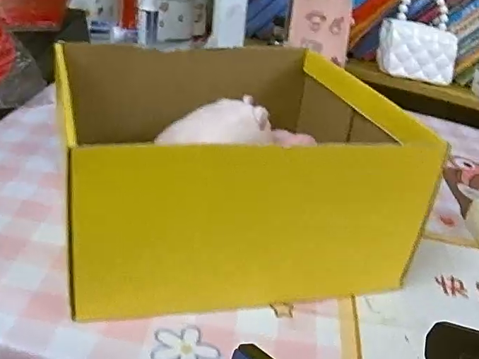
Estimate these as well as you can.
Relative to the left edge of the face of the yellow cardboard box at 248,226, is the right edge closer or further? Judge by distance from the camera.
Further.

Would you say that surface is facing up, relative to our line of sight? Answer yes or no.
No.

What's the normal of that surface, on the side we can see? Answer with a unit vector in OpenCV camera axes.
[0.33, 0.49, -0.81]

